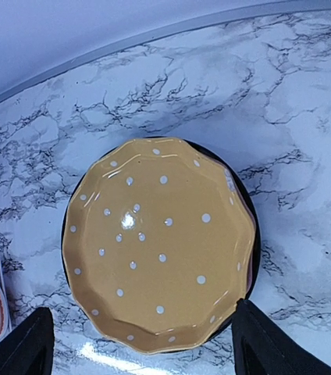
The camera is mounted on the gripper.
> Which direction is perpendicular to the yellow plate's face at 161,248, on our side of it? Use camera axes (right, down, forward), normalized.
(-0.47, -0.15, -0.87)
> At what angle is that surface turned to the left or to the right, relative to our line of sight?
29° left
